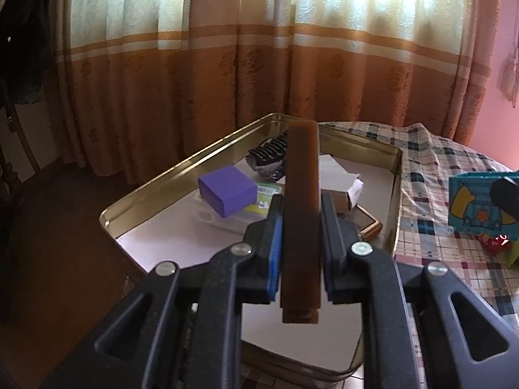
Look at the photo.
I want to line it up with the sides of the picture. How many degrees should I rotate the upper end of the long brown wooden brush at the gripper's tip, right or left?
turn it left by 1°
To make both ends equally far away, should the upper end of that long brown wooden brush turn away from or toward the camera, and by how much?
turn it toward the camera by 17°
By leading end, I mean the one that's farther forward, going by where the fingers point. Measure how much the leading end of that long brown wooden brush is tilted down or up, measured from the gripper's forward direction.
up by 41°
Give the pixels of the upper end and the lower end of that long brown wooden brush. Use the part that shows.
(303, 119) and (301, 324)
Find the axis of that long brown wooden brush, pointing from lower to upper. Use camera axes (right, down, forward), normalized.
x=0.09, y=-0.93, z=0.35
